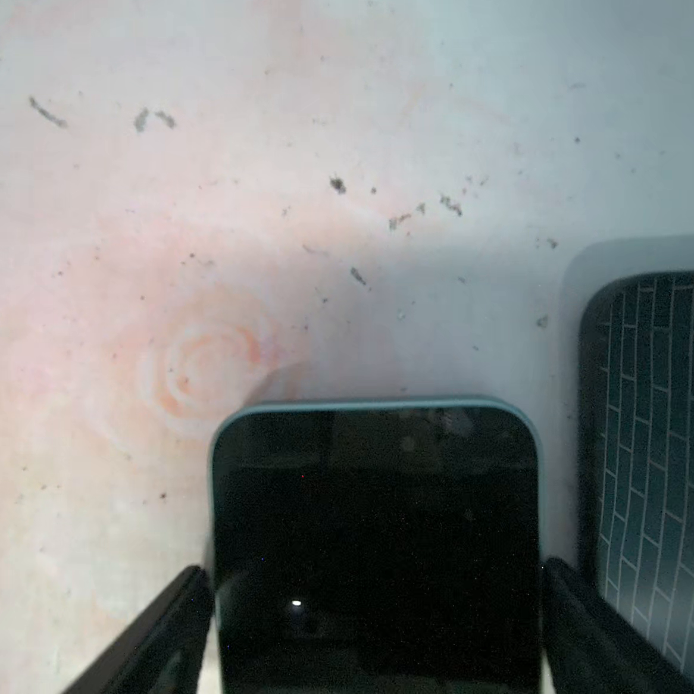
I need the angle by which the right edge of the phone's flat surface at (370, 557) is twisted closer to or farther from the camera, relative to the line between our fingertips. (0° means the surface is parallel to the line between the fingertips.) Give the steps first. Normal (right, down, forward): x=-0.08, y=0.02, z=-1.00
Line between the fingertips: x=1.00, y=0.00, z=-0.04
Result: closer by 2 degrees
